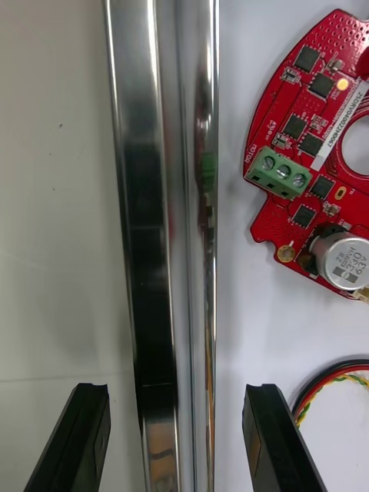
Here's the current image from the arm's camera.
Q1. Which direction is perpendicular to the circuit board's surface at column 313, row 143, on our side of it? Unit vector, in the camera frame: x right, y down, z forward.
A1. [-0.09, 0.22, -0.97]

